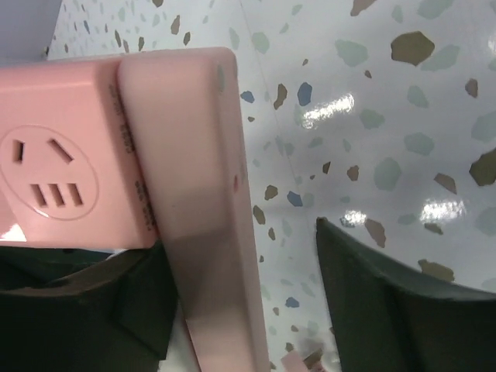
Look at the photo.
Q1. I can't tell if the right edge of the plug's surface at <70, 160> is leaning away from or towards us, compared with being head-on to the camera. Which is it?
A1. Towards.

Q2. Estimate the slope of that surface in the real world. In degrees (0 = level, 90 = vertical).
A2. 38 degrees.

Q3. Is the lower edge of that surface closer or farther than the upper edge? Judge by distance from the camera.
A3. Farther.

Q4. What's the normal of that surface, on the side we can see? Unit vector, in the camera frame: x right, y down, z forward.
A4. x=-0.15, y=0.43, z=-0.89

